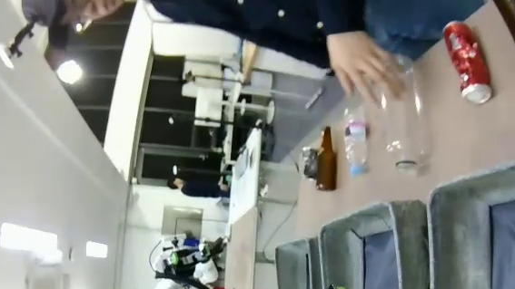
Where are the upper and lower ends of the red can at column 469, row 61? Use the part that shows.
column 454, row 21 and column 482, row 103
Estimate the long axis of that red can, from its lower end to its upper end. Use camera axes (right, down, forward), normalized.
(0.01, -0.93, 0.37)
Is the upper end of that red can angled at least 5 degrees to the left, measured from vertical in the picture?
Yes.
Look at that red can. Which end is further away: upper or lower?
Upper.
